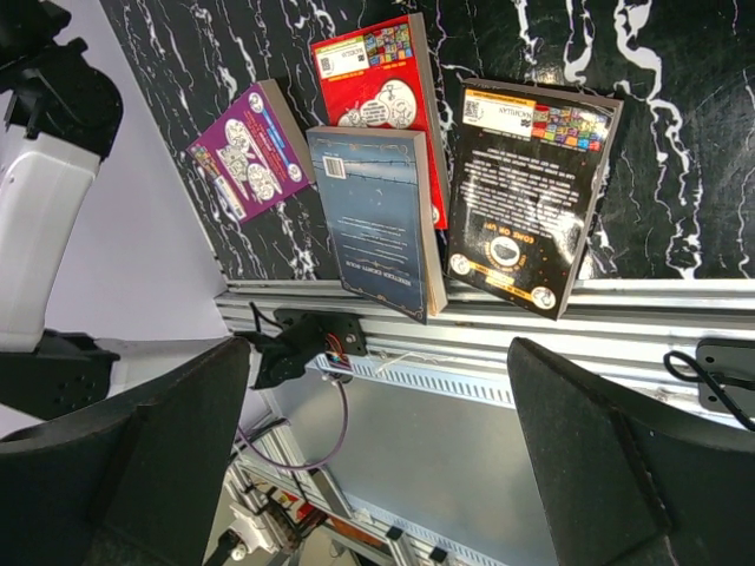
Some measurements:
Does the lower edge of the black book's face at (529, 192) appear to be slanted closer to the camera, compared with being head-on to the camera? No.
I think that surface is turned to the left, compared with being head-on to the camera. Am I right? Yes.
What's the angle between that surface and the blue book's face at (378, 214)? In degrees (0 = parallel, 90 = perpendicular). 3 degrees.
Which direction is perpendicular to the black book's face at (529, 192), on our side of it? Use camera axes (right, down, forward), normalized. [-0.64, 0.44, -0.63]
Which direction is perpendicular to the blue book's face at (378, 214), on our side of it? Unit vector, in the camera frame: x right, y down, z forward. [-0.62, 0.49, -0.61]
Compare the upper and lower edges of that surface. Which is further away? Lower.
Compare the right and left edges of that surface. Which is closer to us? Right.
